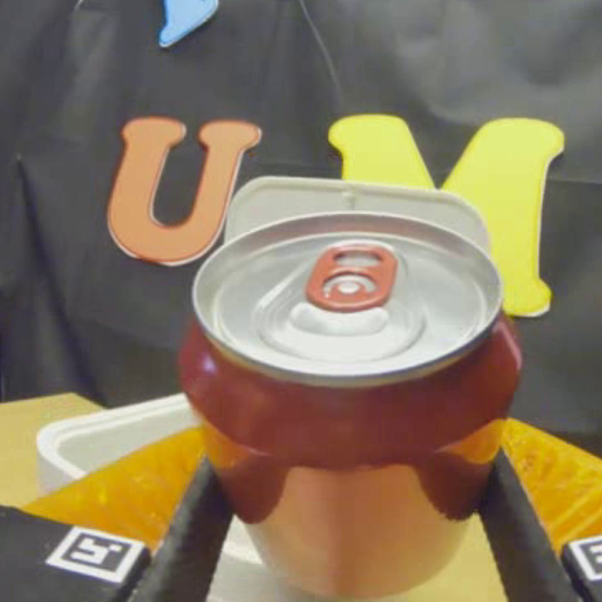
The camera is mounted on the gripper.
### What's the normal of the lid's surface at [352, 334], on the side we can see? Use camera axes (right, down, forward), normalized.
(-0.06, -0.69, -0.72)

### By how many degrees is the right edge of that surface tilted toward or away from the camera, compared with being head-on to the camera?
0 degrees.

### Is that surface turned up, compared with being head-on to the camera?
Yes.

